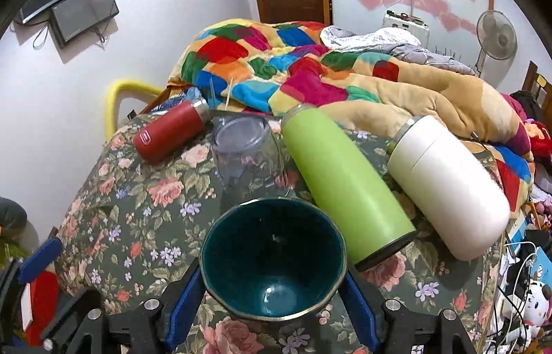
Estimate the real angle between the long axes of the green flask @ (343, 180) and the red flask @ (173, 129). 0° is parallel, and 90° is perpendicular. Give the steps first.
Ends: lower (391, 255); upper (288, 111)
Axis, upper to lower (right, down, forward): [0.35, 0.69, -0.63]
Other ends: right (208, 105); left (140, 156)
Other axis, left to right: [0.77, -0.58, 0.27]
Result: 72°

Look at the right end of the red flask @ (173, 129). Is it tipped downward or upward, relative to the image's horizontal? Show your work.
Ends: right (208, 105); left (140, 156)
Result: upward

